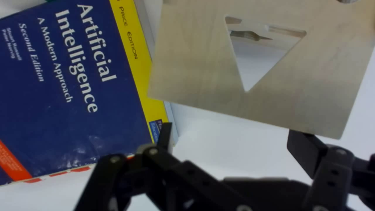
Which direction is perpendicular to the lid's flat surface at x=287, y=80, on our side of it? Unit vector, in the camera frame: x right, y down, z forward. x=-0.10, y=0.17, z=-0.98
